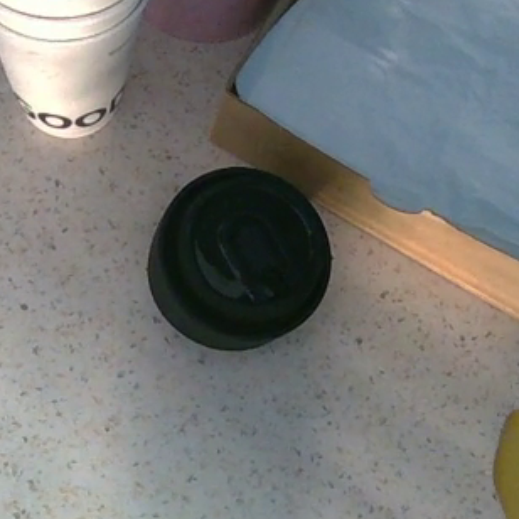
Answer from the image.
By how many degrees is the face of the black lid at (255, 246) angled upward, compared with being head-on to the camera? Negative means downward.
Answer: 17
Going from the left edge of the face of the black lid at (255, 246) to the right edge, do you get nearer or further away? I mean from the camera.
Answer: Further away.
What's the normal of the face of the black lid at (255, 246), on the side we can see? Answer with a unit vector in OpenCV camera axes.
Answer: (0.30, -0.27, -0.92)
